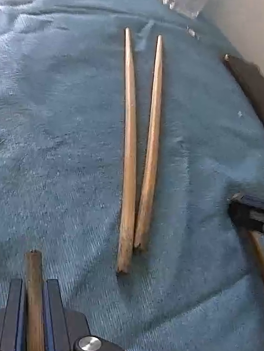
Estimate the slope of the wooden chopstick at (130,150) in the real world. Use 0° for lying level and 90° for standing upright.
0°
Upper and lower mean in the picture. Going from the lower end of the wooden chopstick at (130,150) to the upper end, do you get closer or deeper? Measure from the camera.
deeper
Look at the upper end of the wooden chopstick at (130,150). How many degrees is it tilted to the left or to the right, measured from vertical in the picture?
1° right
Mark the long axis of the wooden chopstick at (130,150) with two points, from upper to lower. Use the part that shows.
(126,28) and (121,272)
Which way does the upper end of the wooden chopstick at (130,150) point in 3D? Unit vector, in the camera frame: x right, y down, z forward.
[0.04, -0.83, 0.55]
